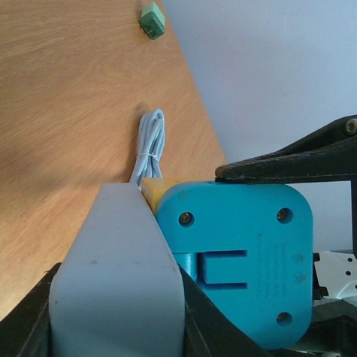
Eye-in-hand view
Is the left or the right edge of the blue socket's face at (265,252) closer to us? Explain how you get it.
Normal (right, down, forward): x=0.18, y=0.09, z=-0.98
Result: Left
